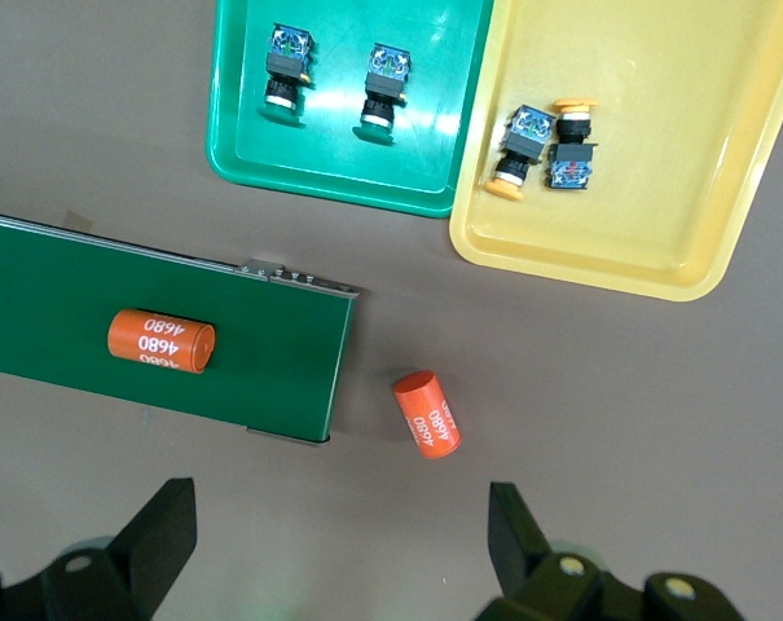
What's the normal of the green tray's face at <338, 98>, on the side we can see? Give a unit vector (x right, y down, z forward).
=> x=-0.03, y=0.26, z=-0.97
